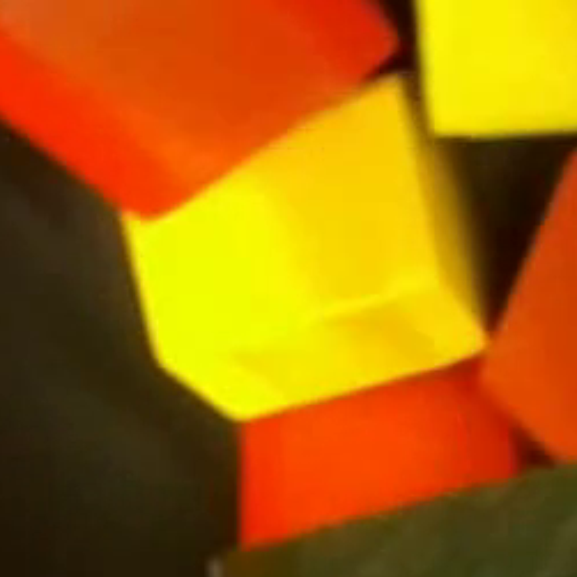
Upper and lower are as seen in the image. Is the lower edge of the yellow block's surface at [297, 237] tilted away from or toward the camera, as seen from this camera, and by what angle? away from the camera by 2°
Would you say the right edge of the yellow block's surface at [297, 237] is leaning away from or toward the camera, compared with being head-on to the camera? toward the camera
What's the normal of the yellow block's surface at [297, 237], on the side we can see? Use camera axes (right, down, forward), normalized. (-0.25, 0.06, -0.97)
